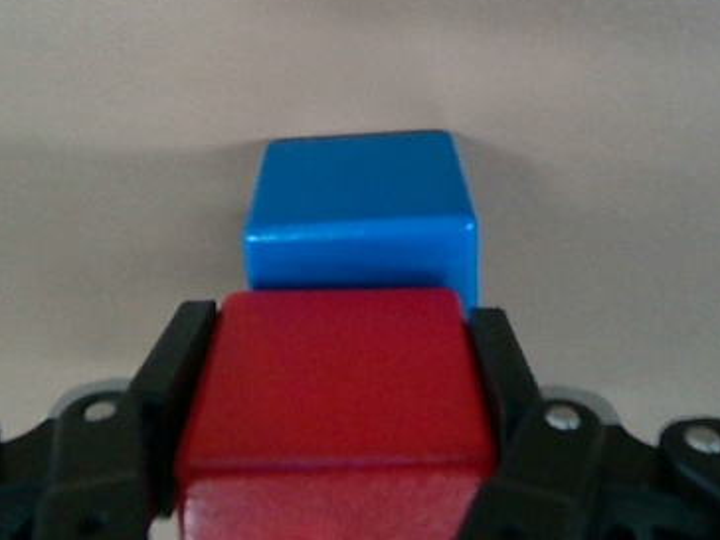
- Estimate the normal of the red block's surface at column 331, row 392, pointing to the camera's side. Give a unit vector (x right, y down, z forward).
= (-0.01, -0.81, -0.58)
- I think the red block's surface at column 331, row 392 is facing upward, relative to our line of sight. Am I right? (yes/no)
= yes
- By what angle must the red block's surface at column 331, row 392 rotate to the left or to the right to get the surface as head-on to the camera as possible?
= turn it 3 deg right
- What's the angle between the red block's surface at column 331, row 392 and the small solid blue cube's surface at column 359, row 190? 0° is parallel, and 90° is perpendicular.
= 3 deg
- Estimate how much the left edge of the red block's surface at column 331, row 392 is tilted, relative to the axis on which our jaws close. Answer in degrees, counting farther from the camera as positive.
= -1
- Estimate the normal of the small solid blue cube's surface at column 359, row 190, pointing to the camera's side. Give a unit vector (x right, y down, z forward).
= (-0.06, -0.82, -0.57)
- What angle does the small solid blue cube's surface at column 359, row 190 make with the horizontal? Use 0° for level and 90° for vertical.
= 88 deg
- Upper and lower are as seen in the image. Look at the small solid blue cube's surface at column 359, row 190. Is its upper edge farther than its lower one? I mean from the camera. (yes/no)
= yes
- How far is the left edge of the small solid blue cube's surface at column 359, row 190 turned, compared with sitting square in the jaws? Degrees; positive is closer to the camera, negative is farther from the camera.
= -1
